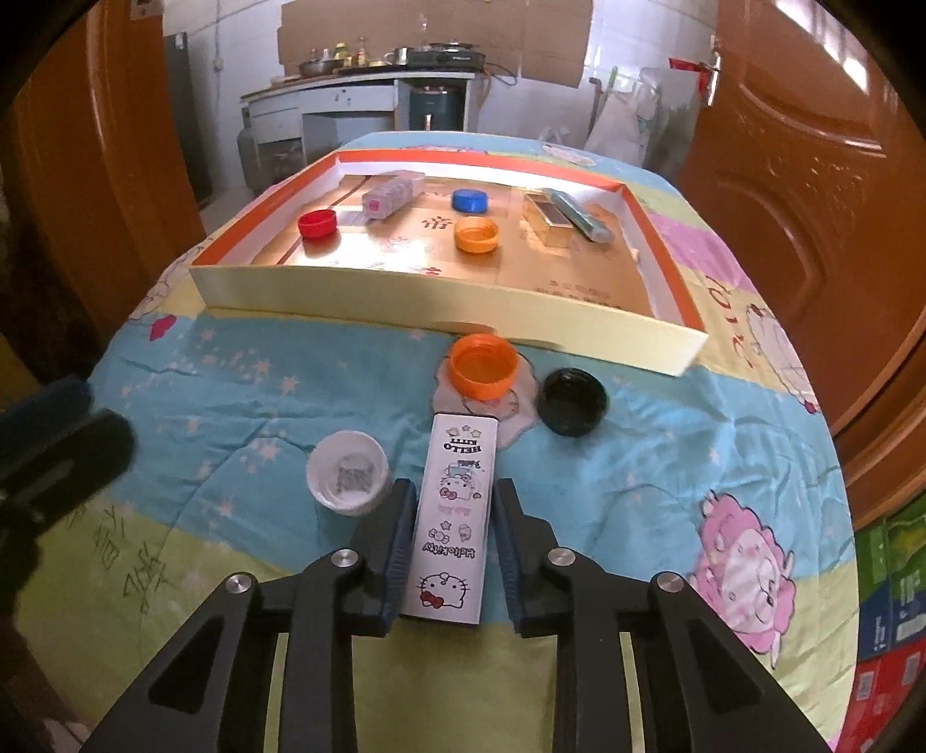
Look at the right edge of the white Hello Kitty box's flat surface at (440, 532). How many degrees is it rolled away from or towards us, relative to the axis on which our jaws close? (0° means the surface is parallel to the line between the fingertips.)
1 deg towards
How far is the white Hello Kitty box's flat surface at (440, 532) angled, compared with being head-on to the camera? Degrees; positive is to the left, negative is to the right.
3
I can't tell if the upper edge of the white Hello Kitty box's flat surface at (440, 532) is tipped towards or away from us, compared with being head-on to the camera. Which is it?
away
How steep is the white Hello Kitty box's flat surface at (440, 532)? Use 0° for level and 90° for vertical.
3 deg
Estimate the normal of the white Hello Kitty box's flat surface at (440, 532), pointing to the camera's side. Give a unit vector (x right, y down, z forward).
[0.00, -0.64, -0.77]
